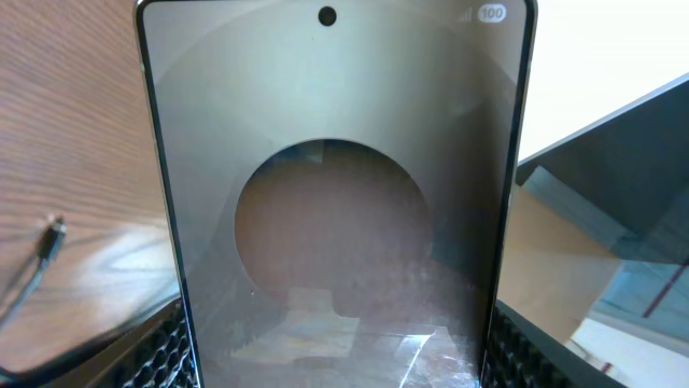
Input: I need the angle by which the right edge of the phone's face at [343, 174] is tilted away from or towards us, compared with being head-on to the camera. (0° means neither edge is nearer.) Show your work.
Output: Normal (right, down, forward): x=-0.05, y=0.30, z=-0.95
Result: Towards by 3 deg.
